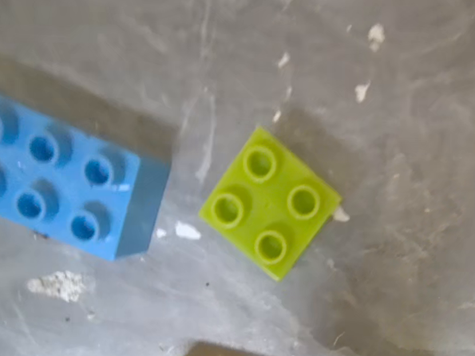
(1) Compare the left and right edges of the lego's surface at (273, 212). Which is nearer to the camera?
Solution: Right
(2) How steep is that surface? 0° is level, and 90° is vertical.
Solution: 2°
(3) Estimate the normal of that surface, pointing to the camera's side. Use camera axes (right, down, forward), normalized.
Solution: x=-0.29, y=-0.08, z=-0.95
